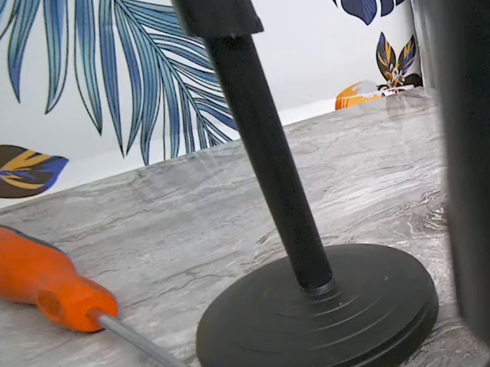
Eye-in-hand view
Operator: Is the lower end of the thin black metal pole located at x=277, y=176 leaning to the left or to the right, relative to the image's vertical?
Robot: to the right
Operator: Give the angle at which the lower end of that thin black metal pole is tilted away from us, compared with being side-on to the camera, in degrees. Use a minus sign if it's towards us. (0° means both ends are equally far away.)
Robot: 24
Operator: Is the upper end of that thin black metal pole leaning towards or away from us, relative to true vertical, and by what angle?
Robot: towards us by 4 degrees
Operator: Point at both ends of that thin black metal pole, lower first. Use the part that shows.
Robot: x=321, y=292 and x=225, y=36
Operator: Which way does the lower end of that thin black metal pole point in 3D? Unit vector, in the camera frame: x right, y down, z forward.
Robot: (0.28, 0.88, 0.39)
